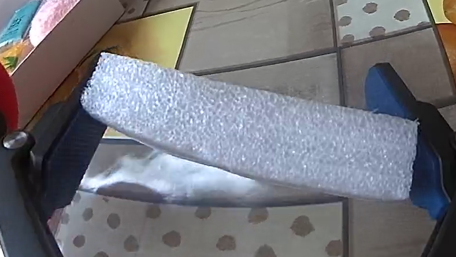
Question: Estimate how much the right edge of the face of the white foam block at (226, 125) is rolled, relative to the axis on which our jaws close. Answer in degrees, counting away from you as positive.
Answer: -13

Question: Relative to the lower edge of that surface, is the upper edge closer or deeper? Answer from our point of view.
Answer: deeper

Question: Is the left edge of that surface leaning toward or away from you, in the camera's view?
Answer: away

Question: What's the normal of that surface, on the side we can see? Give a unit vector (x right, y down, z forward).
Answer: x=-0.26, y=-0.17, z=-0.95

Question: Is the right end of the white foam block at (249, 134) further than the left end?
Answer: no

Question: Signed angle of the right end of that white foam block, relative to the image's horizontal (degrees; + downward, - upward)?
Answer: 14

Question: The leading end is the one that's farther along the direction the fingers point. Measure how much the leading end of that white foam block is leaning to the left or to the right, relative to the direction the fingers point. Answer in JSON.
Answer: {"direction": "left", "degrees": 69}

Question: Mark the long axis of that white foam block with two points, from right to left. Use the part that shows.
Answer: (415, 164) and (87, 80)

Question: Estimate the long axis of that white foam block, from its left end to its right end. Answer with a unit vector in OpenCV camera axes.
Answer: x=0.92, y=0.26, z=-0.29

